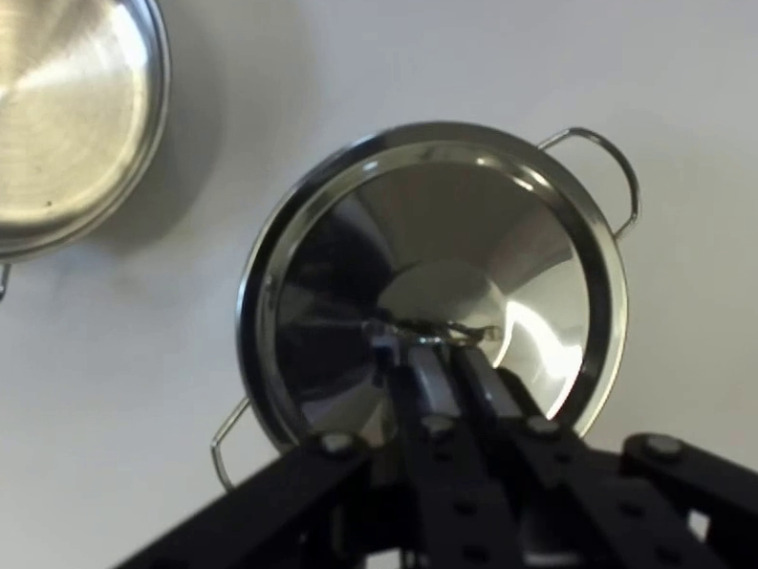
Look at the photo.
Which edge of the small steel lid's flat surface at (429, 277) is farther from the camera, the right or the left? right
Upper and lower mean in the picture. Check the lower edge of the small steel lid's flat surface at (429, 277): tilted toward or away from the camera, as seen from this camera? away
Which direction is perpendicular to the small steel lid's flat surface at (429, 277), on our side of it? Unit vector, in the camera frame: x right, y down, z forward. [0.20, 0.15, -0.97]
